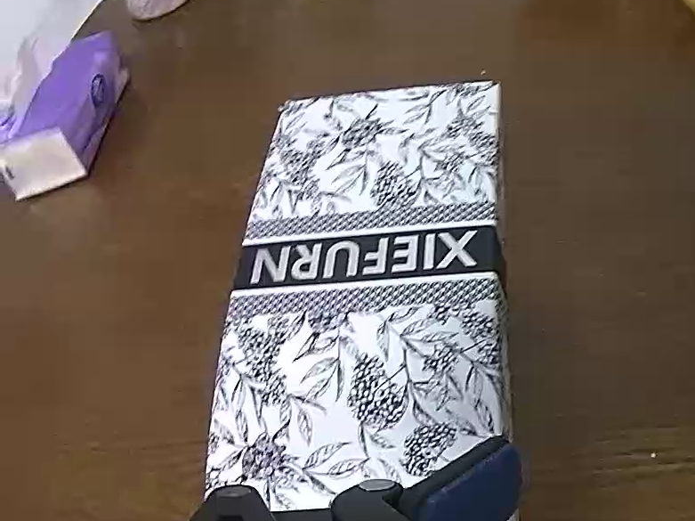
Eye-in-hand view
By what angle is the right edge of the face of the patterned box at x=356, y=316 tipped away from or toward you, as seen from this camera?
Toward me by 19 degrees.
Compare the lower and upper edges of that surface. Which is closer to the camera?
The lower edge.
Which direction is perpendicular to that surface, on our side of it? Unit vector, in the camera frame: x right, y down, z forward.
[-0.28, -0.58, -0.77]
